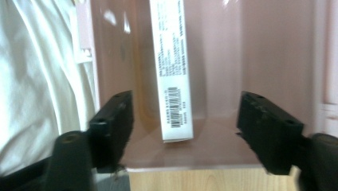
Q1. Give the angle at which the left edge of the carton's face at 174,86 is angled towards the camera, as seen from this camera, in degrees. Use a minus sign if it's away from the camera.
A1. 0

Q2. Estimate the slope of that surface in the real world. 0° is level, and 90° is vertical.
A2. 3 deg

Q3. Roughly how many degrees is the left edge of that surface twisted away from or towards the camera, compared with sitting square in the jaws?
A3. 3 deg away

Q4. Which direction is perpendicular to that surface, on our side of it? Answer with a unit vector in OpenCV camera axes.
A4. [-0.04, 0.08, -1.00]

